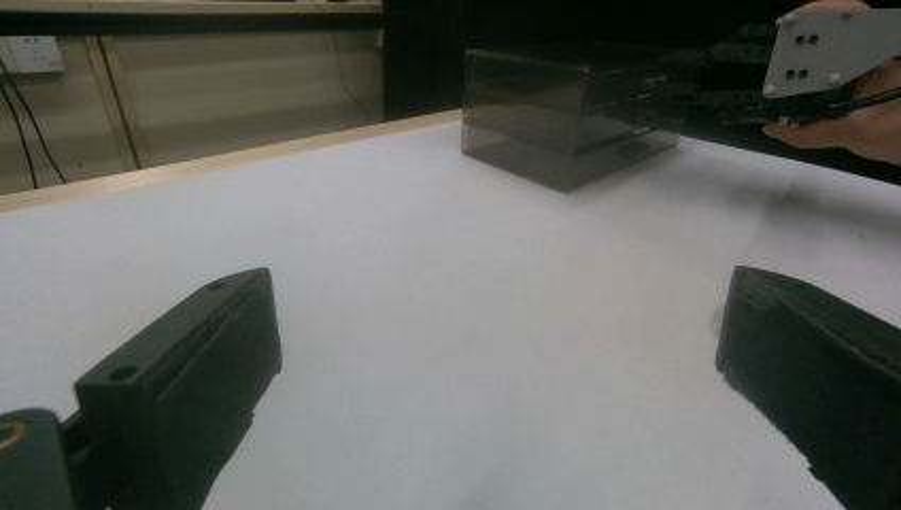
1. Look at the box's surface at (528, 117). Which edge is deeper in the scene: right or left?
Left.
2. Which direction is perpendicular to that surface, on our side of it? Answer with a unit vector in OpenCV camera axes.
(-0.69, 0.32, -0.65)
